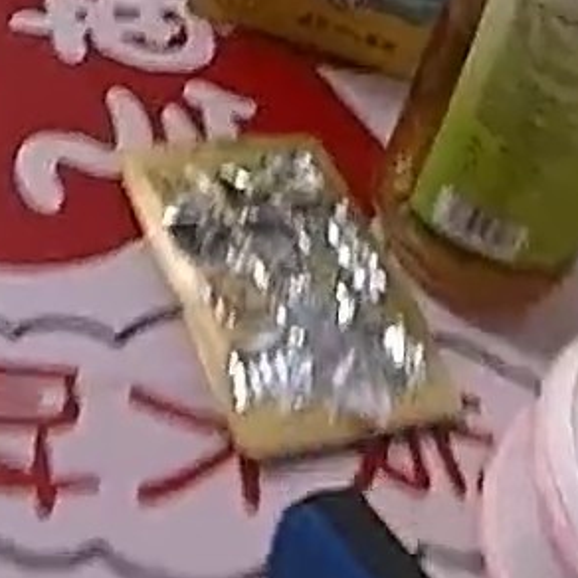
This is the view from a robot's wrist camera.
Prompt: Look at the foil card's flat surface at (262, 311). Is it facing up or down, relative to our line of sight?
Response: up

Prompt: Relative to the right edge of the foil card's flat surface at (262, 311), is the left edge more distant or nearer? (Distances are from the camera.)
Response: nearer

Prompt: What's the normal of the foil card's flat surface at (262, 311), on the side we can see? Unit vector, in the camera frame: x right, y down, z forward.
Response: [0.27, -0.65, -0.71]

